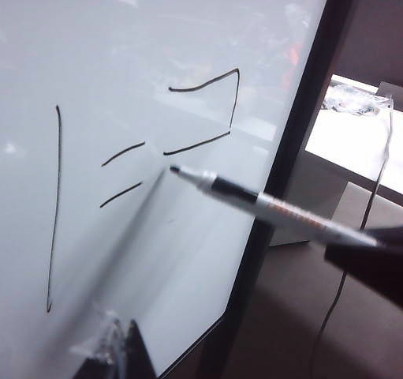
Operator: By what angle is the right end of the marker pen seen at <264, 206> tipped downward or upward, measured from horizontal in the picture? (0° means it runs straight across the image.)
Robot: Down by 22 degrees
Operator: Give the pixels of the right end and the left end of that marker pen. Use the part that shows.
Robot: <377, 252> and <169, 167>
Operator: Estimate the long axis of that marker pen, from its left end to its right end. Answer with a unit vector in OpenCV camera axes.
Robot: (0.91, 0.38, -0.19)
